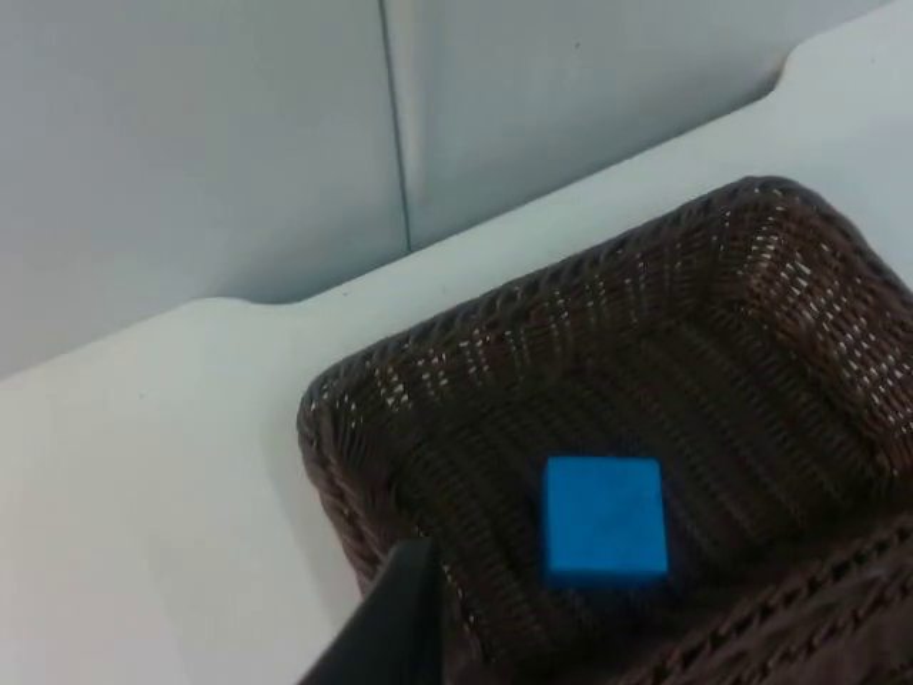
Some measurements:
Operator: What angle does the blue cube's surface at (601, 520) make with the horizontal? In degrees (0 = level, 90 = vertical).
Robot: 8 deg.
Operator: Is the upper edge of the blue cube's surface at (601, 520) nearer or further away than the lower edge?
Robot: Further away.
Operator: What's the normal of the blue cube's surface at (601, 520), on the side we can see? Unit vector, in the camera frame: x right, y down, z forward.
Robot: [-0.01, -0.43, -0.90]
